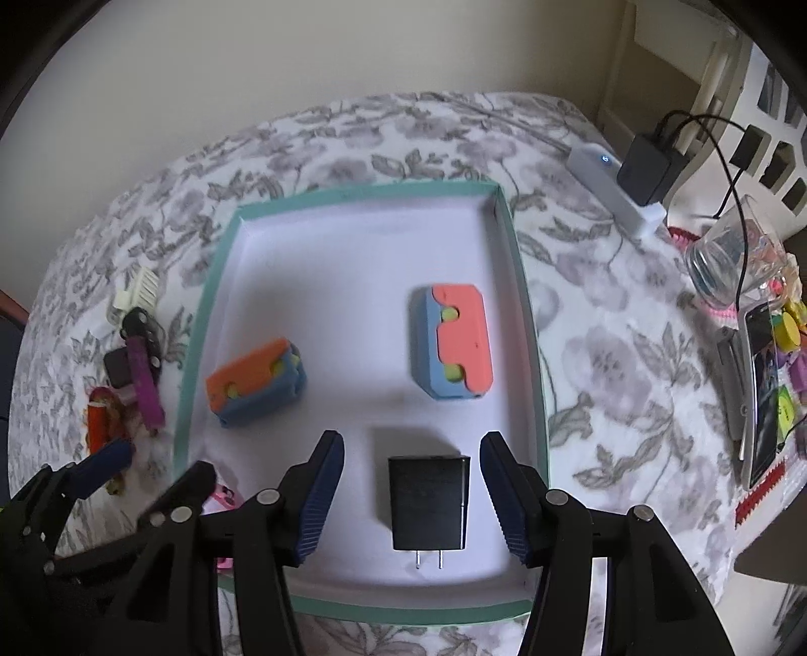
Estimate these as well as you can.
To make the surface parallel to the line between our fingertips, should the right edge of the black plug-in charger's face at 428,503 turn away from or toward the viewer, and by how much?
turn it away from the viewer by 5 degrees
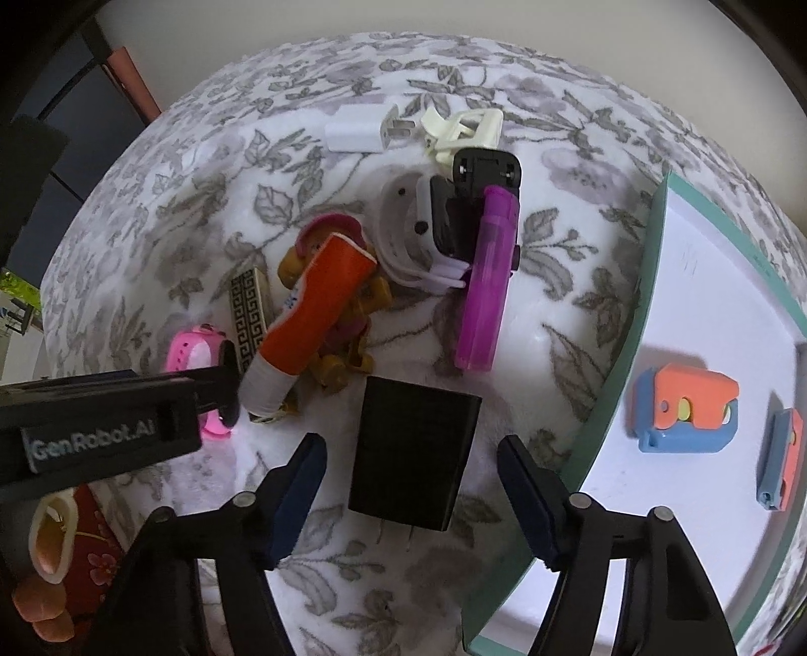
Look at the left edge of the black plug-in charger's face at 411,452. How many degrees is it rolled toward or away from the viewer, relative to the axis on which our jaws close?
away from the viewer by 7 degrees
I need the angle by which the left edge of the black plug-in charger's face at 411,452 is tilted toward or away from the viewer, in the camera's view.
away from the viewer by 6 degrees
